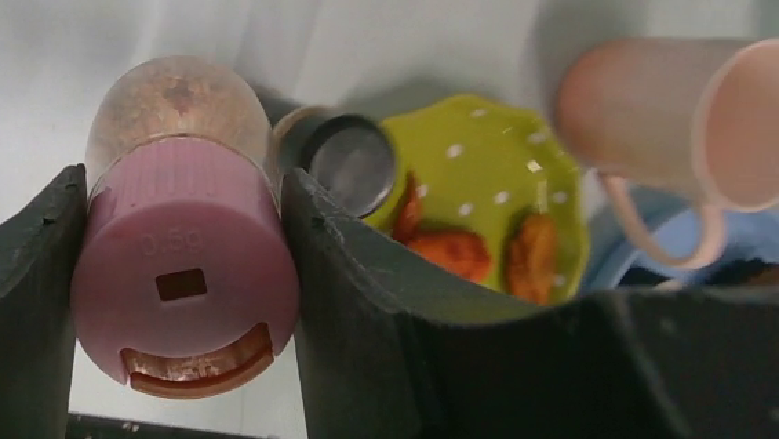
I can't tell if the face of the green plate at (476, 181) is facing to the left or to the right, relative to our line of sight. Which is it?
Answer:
Right
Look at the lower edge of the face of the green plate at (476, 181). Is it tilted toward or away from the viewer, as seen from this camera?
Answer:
Away
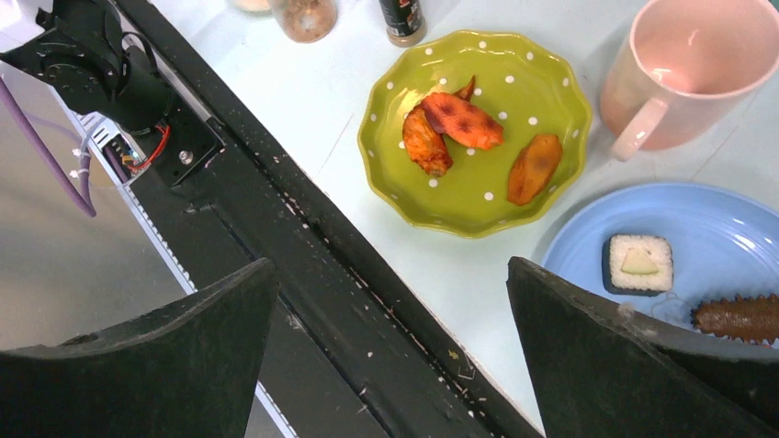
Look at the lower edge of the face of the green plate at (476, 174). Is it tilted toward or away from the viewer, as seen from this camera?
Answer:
Toward
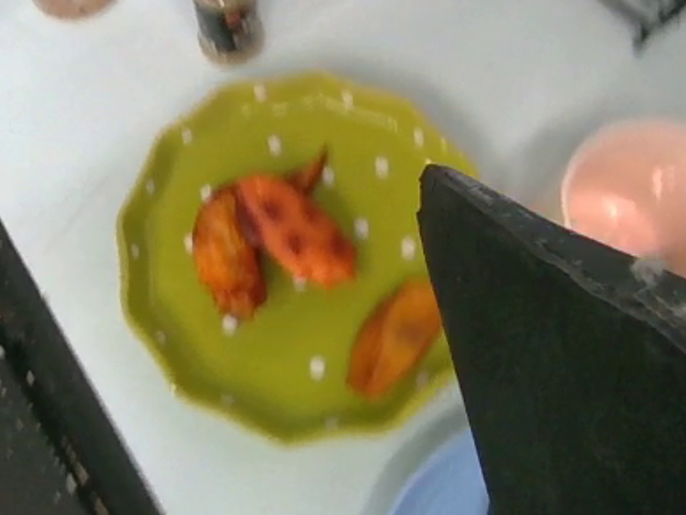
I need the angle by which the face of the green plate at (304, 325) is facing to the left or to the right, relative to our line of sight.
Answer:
Right by 1°
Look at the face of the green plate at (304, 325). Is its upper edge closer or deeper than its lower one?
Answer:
Deeper
